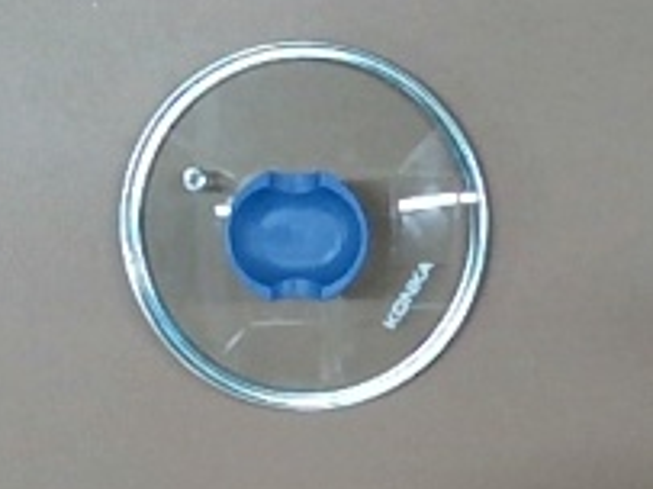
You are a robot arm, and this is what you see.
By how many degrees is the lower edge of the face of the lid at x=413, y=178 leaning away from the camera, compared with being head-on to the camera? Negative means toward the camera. 0
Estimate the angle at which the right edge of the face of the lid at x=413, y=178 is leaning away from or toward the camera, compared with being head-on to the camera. 1° toward.
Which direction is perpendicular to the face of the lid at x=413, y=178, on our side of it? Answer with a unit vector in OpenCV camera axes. x=-0.08, y=0.06, z=-1.00
